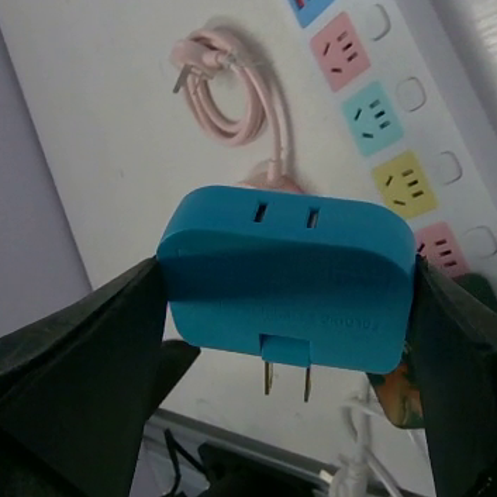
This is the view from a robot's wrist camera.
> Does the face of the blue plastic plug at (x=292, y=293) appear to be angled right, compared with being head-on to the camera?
no
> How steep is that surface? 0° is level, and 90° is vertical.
37 degrees
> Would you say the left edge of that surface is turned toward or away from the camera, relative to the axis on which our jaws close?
away from the camera
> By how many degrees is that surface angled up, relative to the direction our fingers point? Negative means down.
11
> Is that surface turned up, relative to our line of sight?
no
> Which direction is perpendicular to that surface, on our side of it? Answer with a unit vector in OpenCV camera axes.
[-0.25, 0.68, -0.69]
